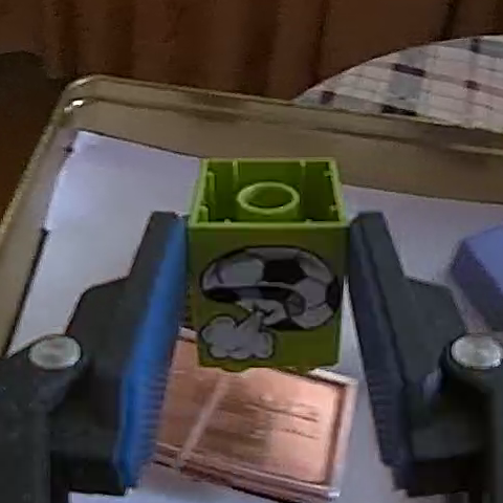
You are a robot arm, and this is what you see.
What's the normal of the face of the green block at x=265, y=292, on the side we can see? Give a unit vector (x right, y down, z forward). [-0.05, 0.55, -0.83]
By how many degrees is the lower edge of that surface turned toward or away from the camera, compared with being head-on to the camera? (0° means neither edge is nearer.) Away by 37°
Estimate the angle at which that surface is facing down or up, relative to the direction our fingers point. Down by 2°
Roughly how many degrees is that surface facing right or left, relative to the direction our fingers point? Left by 2°
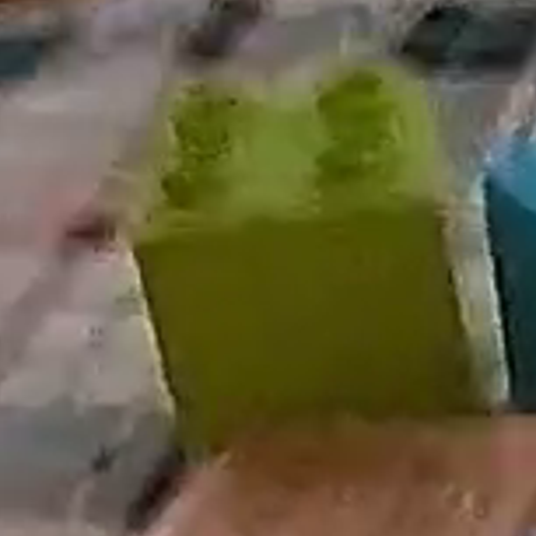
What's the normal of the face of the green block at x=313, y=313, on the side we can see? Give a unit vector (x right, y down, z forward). [-0.09, 0.32, -0.94]
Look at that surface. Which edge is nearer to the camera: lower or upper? Upper
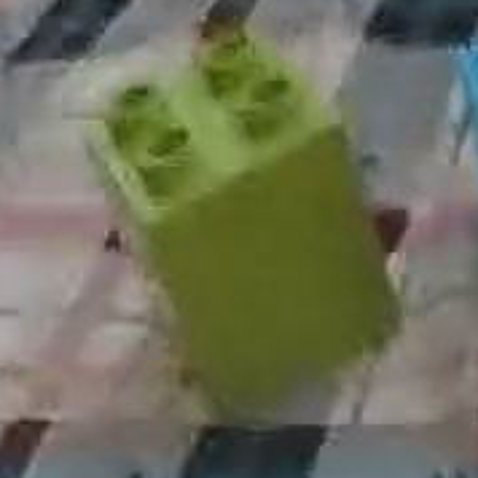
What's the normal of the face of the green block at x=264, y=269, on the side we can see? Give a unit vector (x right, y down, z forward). [0.31, 0.43, -0.85]
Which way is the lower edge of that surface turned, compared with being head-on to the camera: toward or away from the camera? Away
